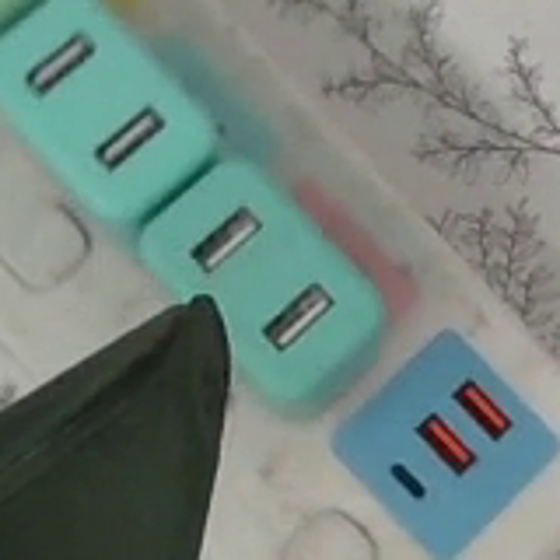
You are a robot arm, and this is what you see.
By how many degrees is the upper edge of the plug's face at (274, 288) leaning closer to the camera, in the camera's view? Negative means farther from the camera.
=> -8
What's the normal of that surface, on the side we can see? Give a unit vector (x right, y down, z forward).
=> x=-0.06, y=-0.15, z=-0.99
